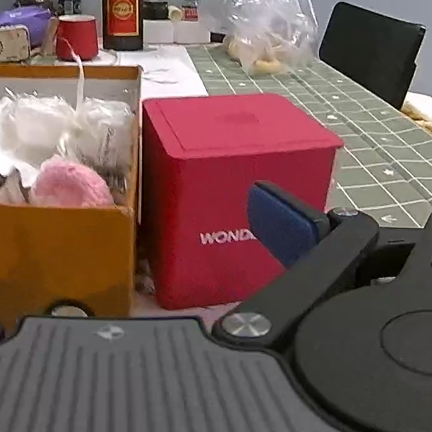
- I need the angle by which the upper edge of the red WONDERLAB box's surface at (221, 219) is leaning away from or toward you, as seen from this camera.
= toward me by 34°
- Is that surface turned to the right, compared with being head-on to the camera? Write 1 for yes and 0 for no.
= 1
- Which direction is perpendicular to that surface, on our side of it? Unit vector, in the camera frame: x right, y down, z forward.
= x=0.26, y=0.54, z=-0.80
